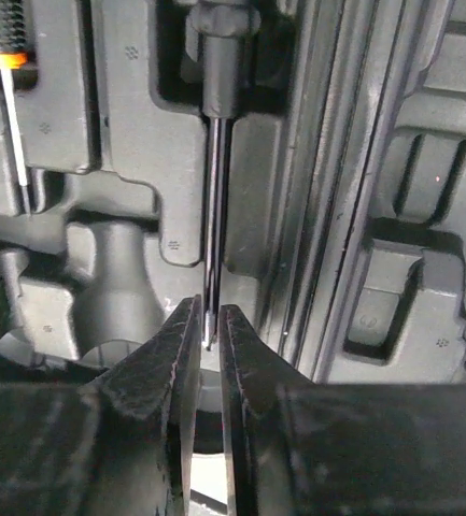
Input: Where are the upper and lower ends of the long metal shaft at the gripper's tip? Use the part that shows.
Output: (220, 118) and (209, 348)
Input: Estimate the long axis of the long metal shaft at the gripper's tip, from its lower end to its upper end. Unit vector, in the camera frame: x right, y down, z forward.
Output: (0.06, -0.88, -0.47)
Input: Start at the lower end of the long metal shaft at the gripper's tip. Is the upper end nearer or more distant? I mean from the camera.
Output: nearer
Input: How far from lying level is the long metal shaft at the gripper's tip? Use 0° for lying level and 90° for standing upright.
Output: 3°
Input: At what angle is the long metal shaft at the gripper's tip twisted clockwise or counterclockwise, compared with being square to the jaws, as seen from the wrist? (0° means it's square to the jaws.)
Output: 3° CW
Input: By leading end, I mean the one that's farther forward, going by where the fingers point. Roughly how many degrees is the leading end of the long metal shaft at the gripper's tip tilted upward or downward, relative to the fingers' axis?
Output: 68° up
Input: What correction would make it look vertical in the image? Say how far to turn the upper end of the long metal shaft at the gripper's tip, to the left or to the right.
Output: turn it 3° left
